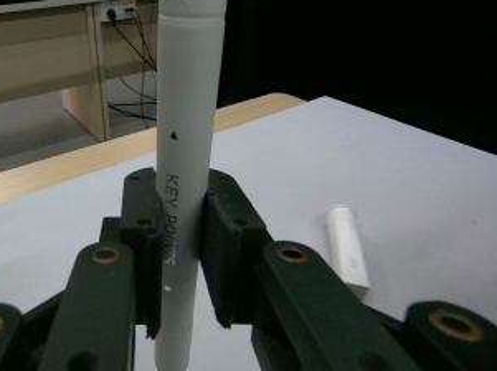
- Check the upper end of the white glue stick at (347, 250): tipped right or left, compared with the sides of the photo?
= left
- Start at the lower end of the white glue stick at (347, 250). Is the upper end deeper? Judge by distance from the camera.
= yes
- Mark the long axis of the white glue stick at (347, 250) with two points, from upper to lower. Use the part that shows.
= (335, 205) and (359, 297)
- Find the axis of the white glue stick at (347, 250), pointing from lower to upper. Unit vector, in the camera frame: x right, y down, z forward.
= [0.03, -0.58, 0.82]
